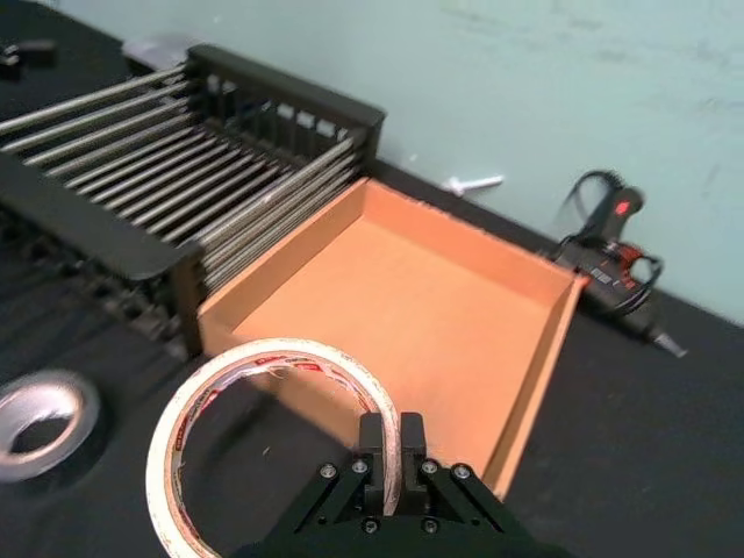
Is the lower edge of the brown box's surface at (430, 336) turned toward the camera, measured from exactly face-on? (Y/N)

Y

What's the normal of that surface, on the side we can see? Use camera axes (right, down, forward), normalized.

[0.14, -0.71, -0.68]

